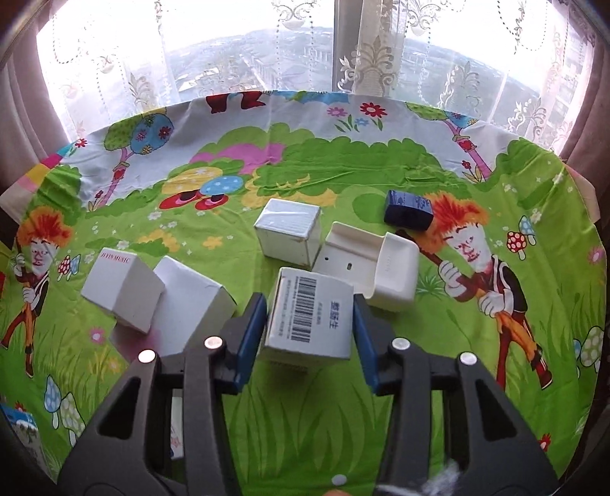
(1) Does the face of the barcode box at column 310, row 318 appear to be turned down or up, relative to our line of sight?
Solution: up
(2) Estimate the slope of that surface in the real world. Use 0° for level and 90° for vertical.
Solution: 12 deg
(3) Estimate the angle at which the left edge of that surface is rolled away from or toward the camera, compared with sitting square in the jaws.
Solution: 10 deg toward
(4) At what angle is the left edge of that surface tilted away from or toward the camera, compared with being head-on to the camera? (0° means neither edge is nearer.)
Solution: 11 deg toward
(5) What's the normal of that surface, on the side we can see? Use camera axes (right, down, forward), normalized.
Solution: (0.17, -0.50, -0.85)
